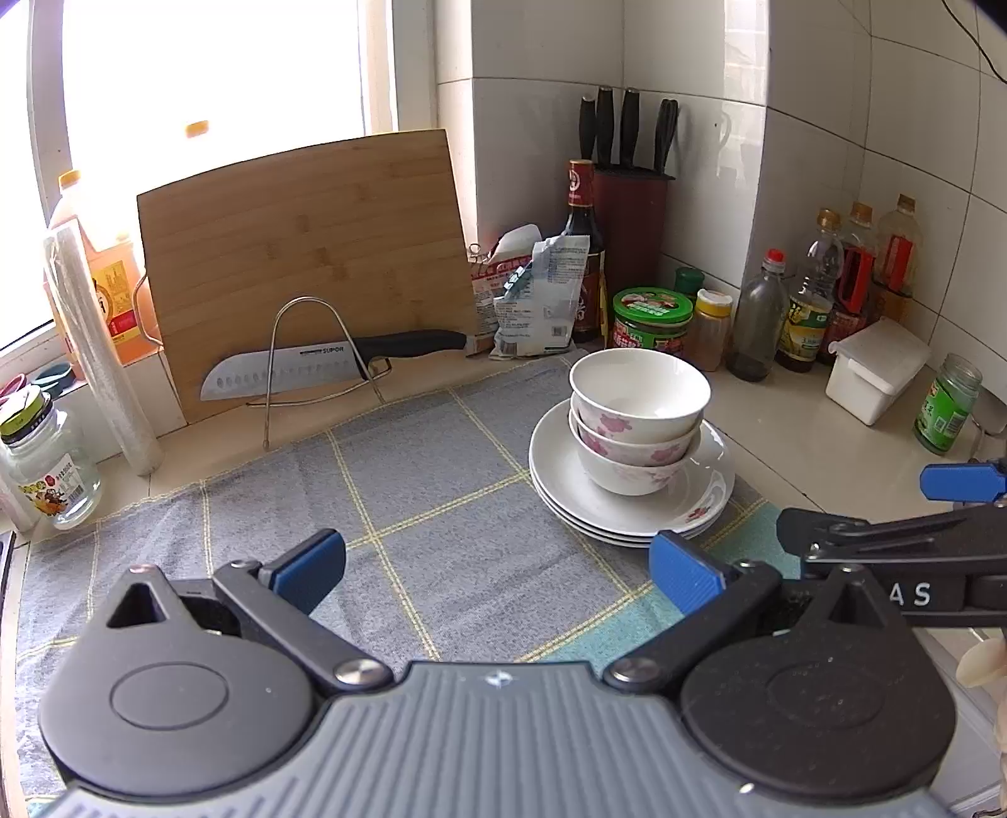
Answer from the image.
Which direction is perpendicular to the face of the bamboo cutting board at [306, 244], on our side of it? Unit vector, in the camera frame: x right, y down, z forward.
[0.48, 0.22, -0.85]
